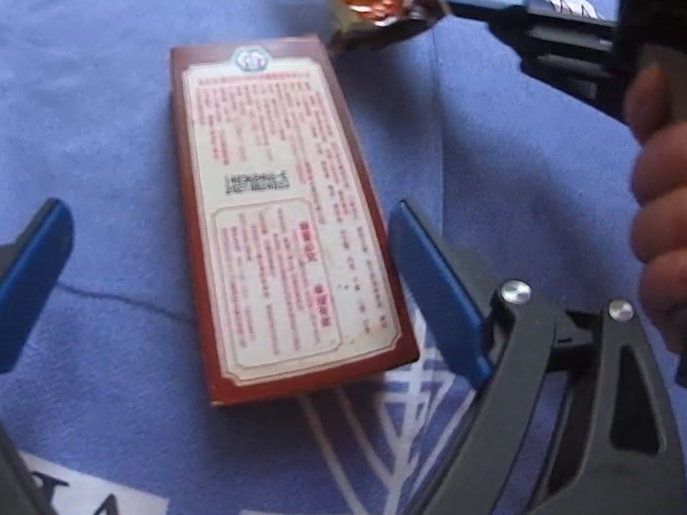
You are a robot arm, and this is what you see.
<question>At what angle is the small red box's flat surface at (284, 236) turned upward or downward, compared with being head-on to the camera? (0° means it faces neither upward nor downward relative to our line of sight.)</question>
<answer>20 degrees upward</answer>
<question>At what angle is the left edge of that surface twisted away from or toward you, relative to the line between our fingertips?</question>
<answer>3 degrees toward me</answer>
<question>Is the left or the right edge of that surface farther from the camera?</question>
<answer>The right edge</answer>
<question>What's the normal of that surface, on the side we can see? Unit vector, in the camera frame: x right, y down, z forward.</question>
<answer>(0.30, -0.29, -0.91)</answer>
